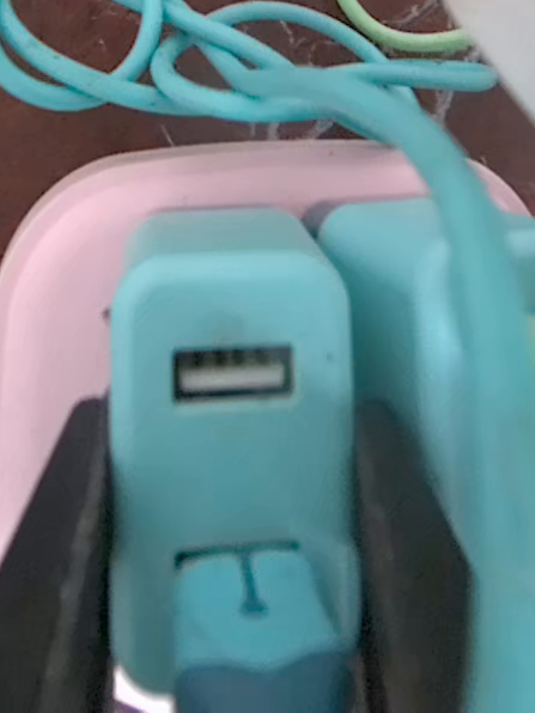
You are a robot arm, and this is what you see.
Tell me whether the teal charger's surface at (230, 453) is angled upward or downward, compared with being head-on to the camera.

Down

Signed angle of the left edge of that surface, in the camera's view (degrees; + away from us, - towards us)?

-6

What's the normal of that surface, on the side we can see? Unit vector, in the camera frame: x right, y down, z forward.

x=0.14, y=0.20, z=-0.97

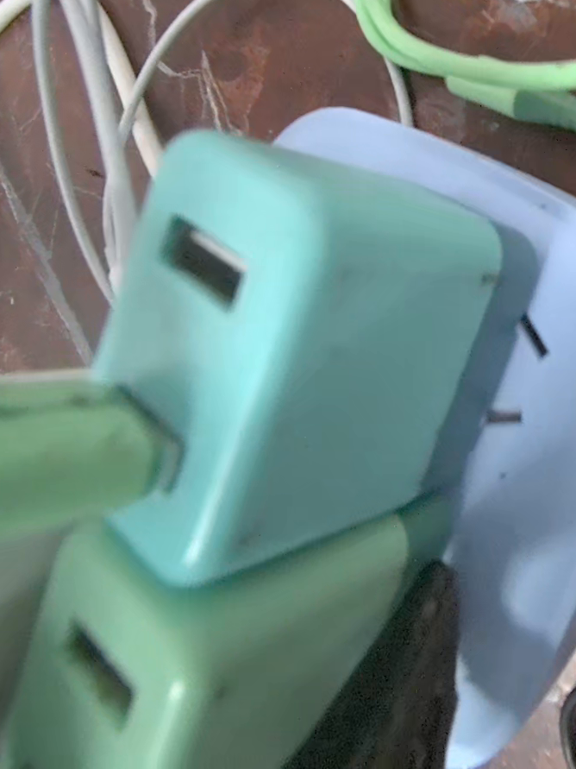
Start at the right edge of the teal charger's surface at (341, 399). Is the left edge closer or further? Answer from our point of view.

Closer

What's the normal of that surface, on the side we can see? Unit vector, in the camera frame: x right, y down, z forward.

x=0.59, y=0.46, z=-0.66

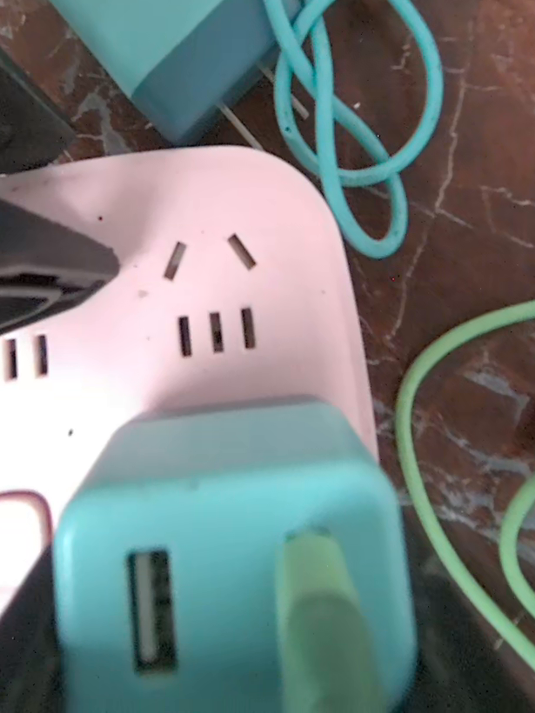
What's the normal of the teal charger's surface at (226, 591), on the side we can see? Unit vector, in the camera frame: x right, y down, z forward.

x=0.00, y=0.08, z=-1.00

